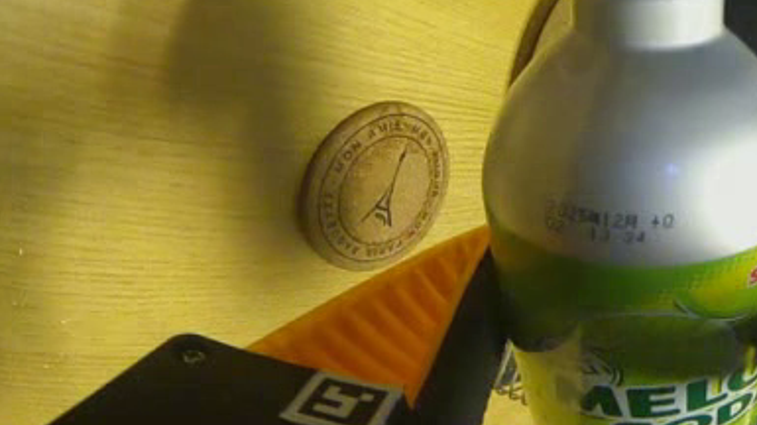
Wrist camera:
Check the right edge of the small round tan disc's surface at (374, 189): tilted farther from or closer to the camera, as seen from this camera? Farther from the camera
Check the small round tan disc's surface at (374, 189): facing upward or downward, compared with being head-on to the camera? Downward
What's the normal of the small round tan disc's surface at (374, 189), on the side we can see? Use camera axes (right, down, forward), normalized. (0.66, 0.36, -0.66)
